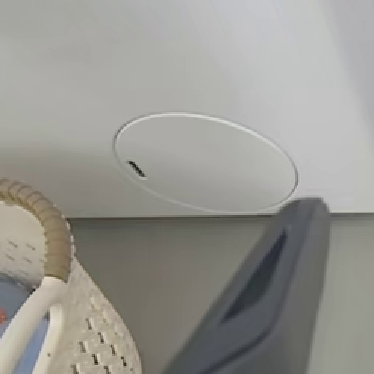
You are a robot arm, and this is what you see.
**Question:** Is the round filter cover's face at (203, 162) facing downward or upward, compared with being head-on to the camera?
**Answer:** downward

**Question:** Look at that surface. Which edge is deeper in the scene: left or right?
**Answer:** the left edge

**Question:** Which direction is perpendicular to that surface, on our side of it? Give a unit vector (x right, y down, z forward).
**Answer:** [-0.24, 0.85, -0.47]

